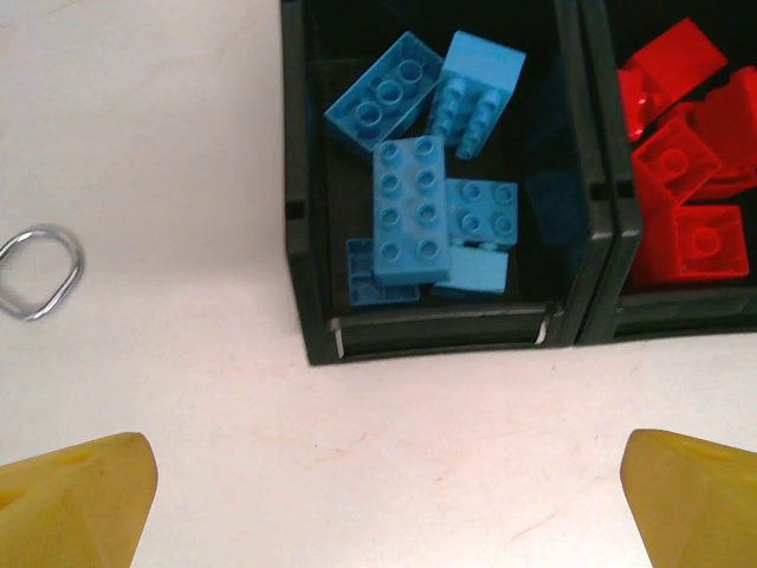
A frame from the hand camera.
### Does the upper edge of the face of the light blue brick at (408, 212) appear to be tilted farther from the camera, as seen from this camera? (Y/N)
Y

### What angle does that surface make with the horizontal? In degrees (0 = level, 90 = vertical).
13 degrees

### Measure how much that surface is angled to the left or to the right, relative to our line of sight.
8 degrees to the left

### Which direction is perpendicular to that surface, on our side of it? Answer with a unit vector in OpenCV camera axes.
(-0.19, -0.23, -0.95)

